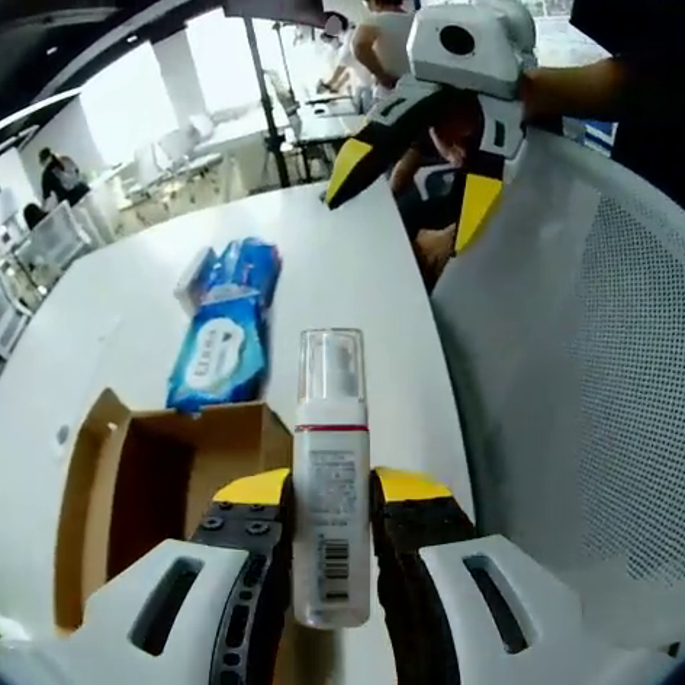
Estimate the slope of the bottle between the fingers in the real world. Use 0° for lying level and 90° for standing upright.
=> 10°.
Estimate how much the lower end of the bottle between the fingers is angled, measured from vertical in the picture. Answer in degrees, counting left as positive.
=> 0
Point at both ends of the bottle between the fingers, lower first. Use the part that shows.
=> [330, 629] and [332, 330]
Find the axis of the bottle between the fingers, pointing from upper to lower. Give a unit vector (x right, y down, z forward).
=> (0.01, 0.88, -0.48)
